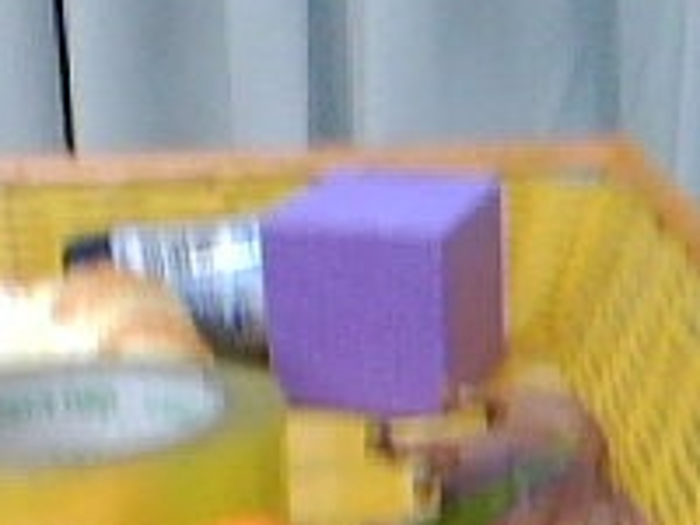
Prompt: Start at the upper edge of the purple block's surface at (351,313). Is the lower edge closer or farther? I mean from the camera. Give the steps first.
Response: Normal (right, down, forward): (-0.36, 0.33, -0.87)
Result: farther

